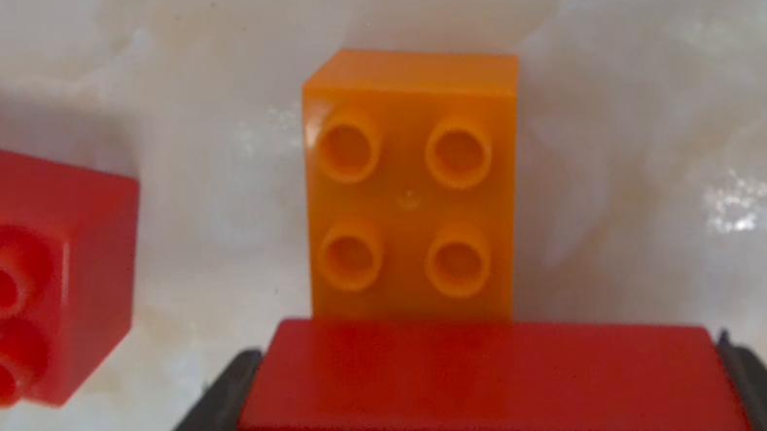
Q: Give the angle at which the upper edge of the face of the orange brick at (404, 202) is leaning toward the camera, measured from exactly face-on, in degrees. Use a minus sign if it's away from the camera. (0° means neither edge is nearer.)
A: 22
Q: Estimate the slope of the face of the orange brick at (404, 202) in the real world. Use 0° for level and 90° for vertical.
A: 6 deg
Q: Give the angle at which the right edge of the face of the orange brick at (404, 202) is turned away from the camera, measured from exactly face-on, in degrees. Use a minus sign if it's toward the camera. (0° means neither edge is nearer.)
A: -7
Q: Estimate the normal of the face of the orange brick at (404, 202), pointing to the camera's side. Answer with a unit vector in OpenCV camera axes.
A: [-0.14, 0.39, -0.91]
